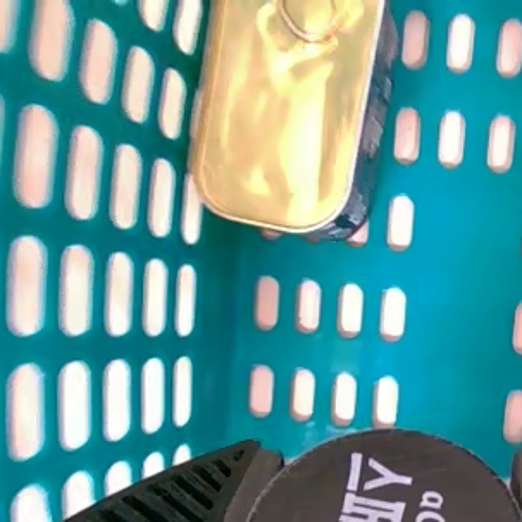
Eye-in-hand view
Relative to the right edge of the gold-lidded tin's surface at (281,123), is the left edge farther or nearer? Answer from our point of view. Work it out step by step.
Normal (right, down, forward): x=-0.31, y=-0.03, z=-0.95
Result: farther

